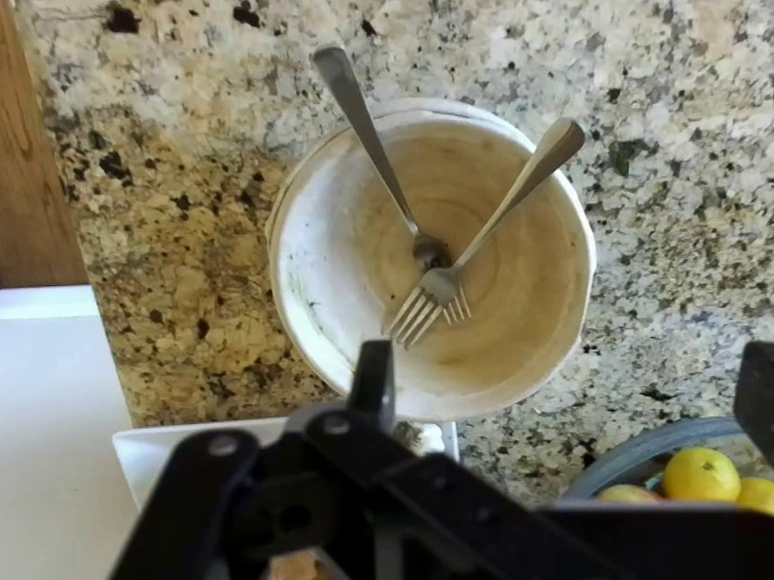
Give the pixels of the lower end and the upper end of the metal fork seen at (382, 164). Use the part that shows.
(437, 271) and (322, 47)
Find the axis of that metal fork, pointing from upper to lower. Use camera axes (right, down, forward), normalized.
x=0.41, y=0.70, z=0.58
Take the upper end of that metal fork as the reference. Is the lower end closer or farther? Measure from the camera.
farther
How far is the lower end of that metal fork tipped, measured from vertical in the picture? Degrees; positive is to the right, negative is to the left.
27
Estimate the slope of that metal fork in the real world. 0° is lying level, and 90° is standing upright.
17°
